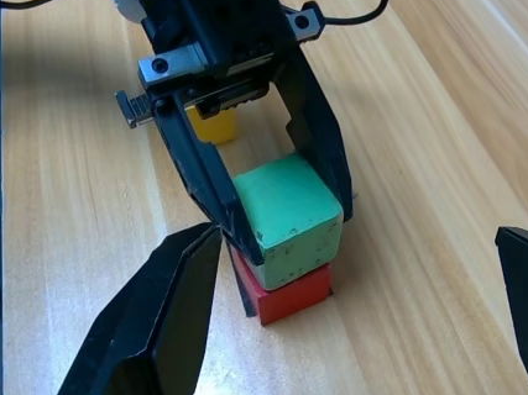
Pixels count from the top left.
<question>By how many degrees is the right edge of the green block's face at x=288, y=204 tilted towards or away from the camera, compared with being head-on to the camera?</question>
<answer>1 deg towards</answer>
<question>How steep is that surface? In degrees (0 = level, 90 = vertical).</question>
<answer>3 deg</answer>
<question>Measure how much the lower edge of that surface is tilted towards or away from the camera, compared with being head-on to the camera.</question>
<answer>36 deg towards</answer>
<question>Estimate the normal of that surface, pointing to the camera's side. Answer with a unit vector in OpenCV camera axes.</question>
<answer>x=-0.05, y=-0.60, z=-0.80</answer>
